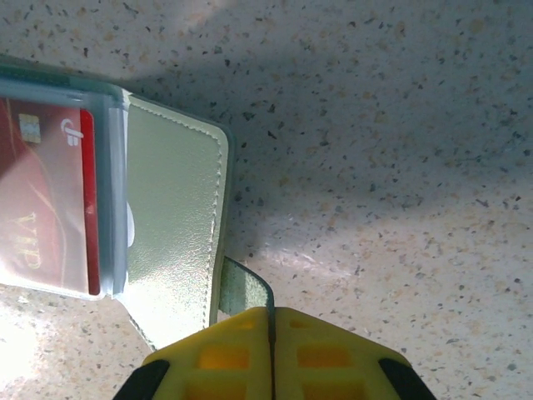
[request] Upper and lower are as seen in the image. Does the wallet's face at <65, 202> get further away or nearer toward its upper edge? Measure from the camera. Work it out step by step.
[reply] Normal (right, down, forward): (-0.10, 0.32, -0.94)
Result: Nearer.
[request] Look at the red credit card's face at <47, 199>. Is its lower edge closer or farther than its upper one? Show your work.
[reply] Normal (right, down, forward): (-0.14, 0.32, -0.94)
Result: Farther.
